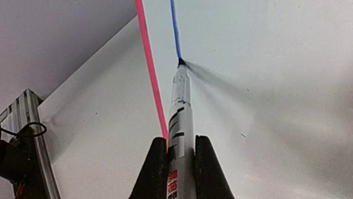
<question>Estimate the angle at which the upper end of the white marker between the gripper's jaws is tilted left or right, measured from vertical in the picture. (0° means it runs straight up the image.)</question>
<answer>0°</answer>
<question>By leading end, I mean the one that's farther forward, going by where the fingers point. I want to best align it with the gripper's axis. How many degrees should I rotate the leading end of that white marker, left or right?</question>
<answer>0°</answer>
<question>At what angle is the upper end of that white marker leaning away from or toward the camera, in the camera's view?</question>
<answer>away by 52°</answer>
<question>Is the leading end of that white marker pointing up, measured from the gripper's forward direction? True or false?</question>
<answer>false</answer>
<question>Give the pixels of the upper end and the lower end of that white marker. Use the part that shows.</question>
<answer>column 181, row 59 and column 181, row 198</answer>
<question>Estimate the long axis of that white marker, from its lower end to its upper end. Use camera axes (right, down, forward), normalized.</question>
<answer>x=0.02, y=-0.59, z=0.81</answer>
